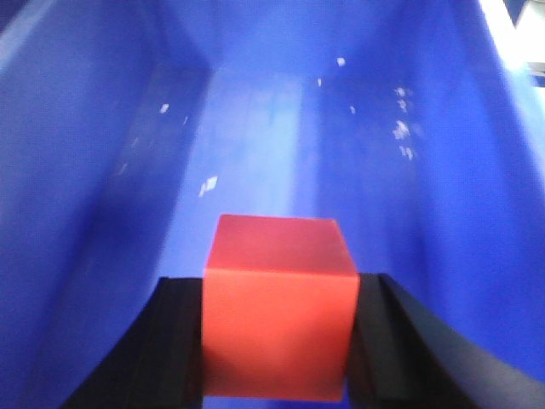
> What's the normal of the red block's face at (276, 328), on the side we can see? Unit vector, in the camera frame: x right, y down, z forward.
x=0.03, y=0.36, z=-0.93
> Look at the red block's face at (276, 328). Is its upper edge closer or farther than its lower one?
Closer.
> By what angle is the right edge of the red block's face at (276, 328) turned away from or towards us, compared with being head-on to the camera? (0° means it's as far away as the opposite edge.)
Away by 3°.
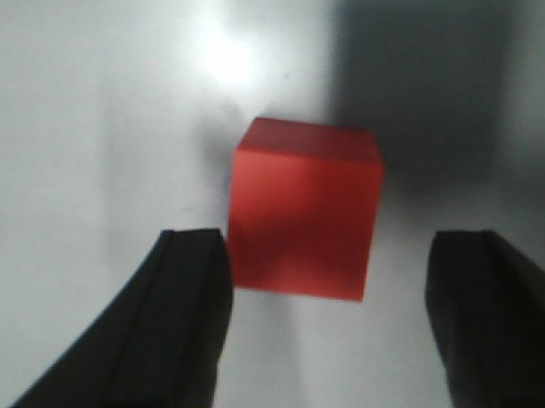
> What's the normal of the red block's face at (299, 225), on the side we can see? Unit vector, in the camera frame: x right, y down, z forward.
x=-0.11, y=0.34, z=-0.93
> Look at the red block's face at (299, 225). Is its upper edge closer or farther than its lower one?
Closer.
